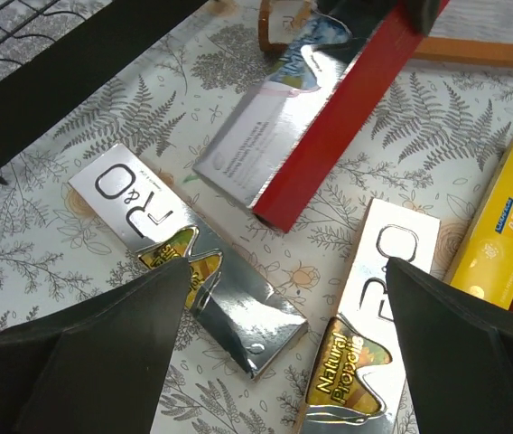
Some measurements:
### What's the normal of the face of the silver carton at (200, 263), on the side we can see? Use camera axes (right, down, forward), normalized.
x=-0.11, y=-0.41, z=-0.90

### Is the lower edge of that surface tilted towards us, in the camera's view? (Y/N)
Y

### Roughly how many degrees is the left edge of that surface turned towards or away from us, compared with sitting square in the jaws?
Away by 1°.

